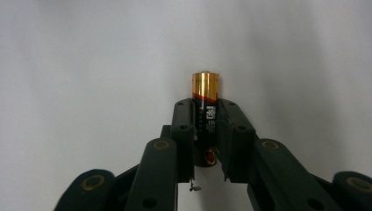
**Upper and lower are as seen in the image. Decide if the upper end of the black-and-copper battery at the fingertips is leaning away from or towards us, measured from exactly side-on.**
Towards

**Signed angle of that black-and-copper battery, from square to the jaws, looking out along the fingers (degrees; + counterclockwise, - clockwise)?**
1

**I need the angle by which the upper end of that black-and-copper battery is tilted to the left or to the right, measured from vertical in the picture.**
0°

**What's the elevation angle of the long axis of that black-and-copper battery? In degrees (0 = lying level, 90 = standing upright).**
3°

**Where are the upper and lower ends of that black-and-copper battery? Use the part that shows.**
205,71 and 205,166

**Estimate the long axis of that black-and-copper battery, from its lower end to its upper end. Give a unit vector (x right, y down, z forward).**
(0.00, -1.00, -0.08)

